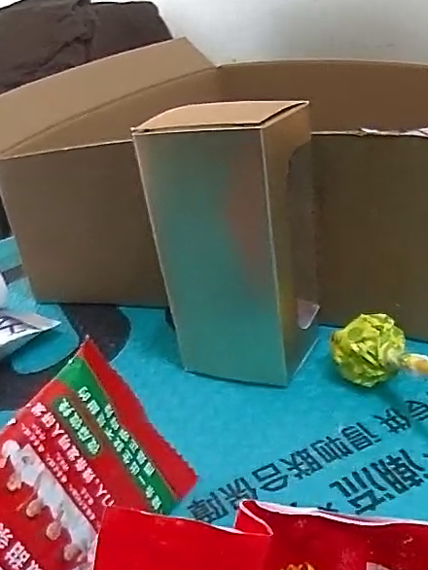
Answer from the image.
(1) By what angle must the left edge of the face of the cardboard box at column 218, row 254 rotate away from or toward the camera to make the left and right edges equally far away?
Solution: Turn it 31° toward the camera.
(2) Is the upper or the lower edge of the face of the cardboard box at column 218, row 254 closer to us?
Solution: Upper.
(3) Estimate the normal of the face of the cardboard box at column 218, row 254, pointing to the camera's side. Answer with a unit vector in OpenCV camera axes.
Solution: x=-0.46, y=0.49, z=-0.74
